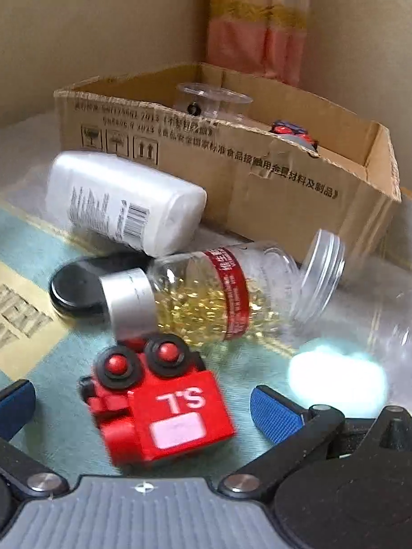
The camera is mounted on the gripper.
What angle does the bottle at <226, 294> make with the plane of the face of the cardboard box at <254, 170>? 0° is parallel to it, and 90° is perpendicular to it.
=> 43 degrees
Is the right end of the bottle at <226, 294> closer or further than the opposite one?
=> Further
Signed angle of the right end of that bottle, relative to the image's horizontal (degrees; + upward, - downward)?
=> 6
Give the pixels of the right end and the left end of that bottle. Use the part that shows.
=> <347, 282> and <104, 306>
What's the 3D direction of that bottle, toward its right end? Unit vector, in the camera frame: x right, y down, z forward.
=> x=0.94, y=-0.08, z=0.32
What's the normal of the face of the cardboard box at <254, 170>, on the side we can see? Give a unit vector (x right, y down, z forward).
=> x=-0.44, y=0.58, z=-0.69
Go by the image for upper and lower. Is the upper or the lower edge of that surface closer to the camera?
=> Upper
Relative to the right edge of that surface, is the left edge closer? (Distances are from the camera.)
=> No
